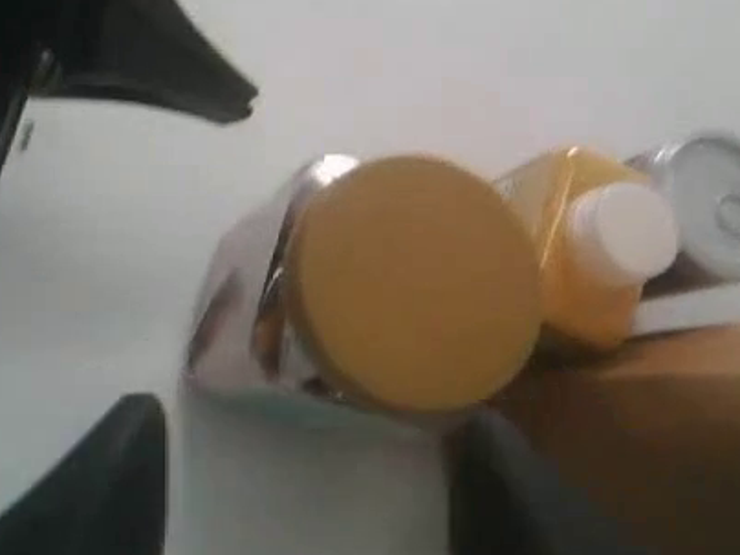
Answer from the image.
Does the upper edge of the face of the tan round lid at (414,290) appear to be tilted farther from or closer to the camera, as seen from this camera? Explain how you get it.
Normal (right, down, forward): x=0.35, y=-0.24, z=-0.91
Result: farther
